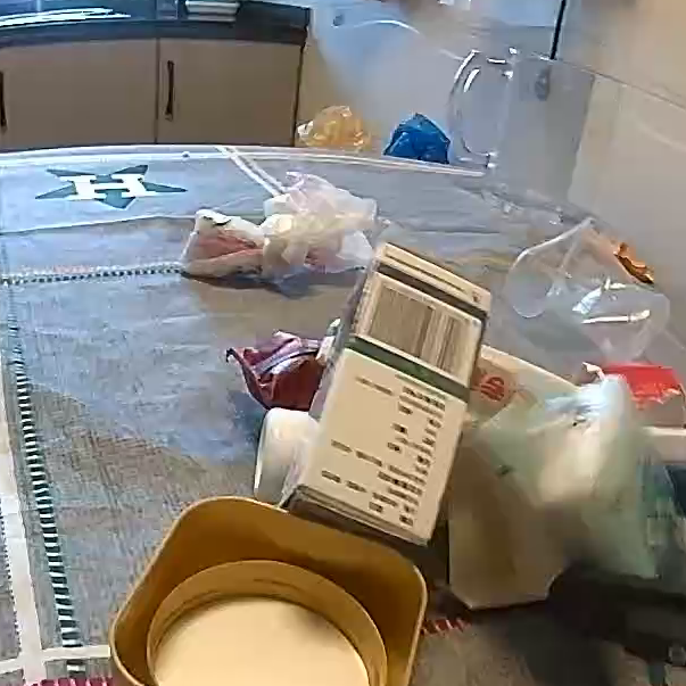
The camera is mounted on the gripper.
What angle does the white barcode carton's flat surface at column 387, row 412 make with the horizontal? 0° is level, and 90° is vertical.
37 deg
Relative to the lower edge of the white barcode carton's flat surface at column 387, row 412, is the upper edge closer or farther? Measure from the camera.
farther
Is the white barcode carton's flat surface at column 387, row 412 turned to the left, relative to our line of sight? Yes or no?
no
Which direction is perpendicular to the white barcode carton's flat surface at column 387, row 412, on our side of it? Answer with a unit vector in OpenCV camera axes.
x=0.25, y=-0.40, z=-0.88
